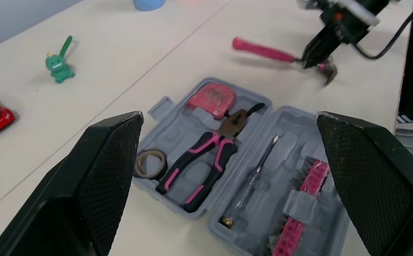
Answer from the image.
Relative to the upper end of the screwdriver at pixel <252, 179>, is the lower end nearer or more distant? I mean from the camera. nearer
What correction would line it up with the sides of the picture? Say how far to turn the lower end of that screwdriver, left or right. turn it 28° right
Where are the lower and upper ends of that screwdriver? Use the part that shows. <227, 227> and <276, 135>
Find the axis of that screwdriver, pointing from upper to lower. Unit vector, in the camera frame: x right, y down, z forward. x=-0.54, y=0.71, z=-0.46
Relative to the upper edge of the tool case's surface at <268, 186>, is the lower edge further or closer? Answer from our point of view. closer
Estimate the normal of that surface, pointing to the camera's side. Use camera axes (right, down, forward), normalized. x=-0.04, y=-0.57, z=-0.82
